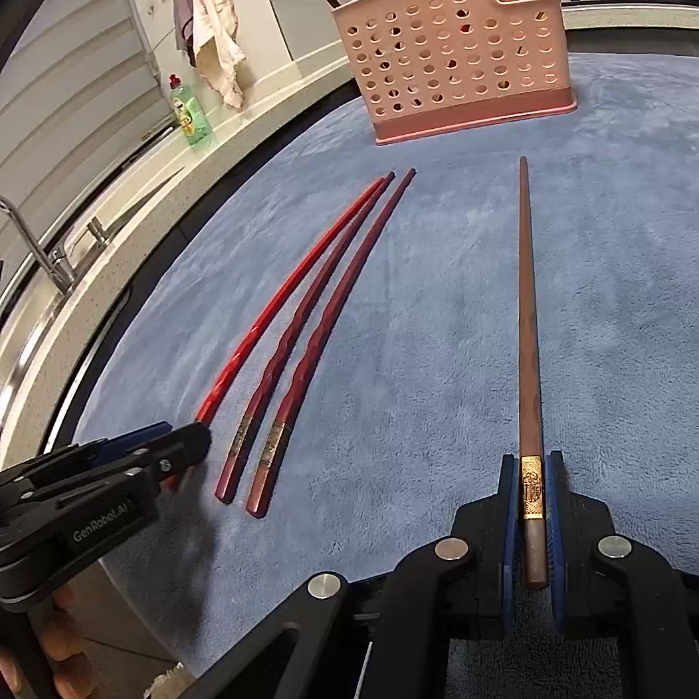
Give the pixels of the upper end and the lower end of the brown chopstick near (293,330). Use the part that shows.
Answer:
(392,171) and (223,502)
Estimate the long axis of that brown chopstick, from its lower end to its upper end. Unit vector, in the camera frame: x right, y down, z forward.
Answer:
(0.34, -0.79, 0.51)
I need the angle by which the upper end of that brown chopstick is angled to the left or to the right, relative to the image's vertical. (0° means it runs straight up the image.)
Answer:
27 deg right.
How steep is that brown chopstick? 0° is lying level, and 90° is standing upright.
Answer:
0 deg.
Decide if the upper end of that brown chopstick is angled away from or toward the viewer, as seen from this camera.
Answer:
Away.
